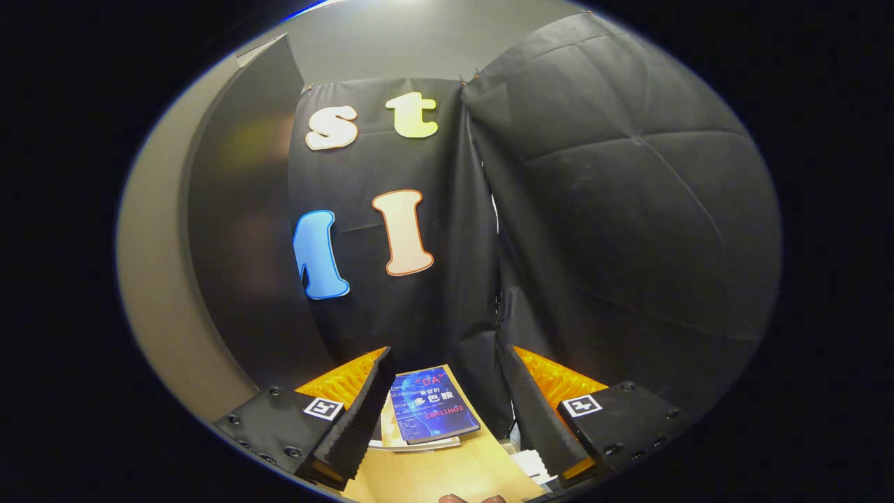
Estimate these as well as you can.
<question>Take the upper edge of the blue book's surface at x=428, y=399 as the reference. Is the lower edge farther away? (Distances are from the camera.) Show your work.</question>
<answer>Normal (right, down, forward): x=-0.15, y=-0.97, z=-0.18
Result: No</answer>
